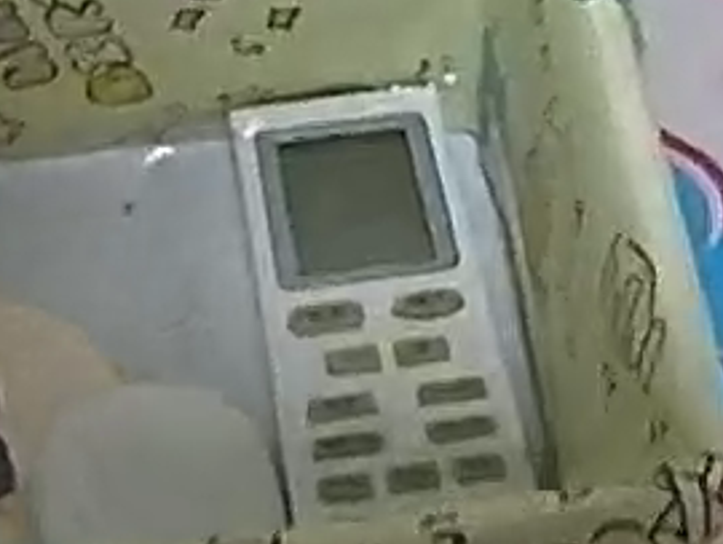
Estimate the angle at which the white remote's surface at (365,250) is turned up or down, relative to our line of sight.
Up by 37°
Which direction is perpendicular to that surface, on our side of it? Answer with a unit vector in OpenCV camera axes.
(-0.03, -0.59, -0.81)
